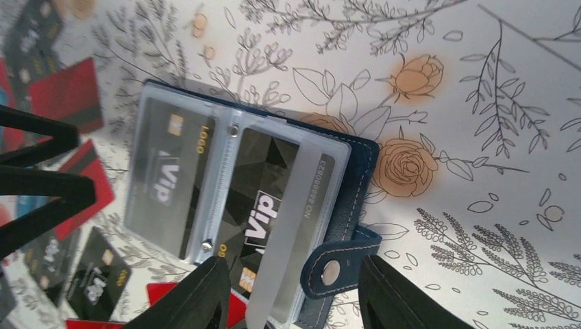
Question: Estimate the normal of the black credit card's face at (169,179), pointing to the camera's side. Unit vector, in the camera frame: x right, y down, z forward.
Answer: [-0.39, 0.05, -0.92]

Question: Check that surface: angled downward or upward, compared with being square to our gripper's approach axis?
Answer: up

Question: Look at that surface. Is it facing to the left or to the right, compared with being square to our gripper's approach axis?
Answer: left

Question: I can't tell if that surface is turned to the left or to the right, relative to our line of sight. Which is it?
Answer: left

